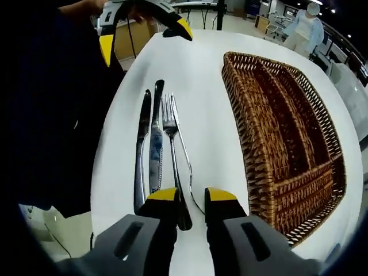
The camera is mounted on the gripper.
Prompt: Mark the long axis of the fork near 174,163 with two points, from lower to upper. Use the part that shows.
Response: 188,230 and 166,95

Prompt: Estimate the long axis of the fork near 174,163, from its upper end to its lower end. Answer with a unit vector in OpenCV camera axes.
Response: x=0.17, y=0.89, z=-0.41

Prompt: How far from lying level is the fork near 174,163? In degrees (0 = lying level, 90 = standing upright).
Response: 0 deg

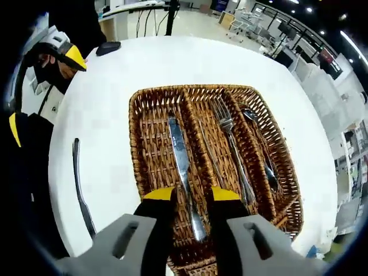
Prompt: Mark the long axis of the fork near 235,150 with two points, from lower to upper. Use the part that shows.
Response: 249,204 and 215,98

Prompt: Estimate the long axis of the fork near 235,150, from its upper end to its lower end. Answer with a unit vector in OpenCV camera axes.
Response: x=0.22, y=0.93, z=-0.31

